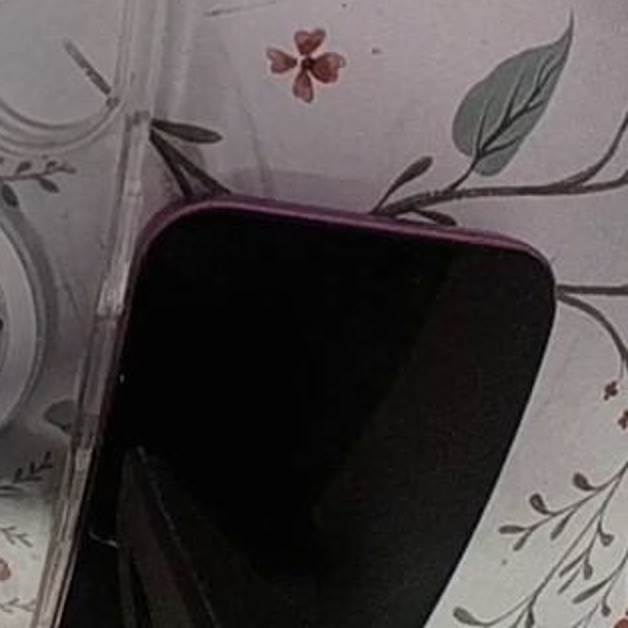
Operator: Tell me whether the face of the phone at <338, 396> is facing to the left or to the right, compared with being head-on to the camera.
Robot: Right.
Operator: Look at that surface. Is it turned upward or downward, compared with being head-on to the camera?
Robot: Down.
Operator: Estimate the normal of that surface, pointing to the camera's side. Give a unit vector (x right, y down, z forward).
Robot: [0.30, 0.35, -0.89]
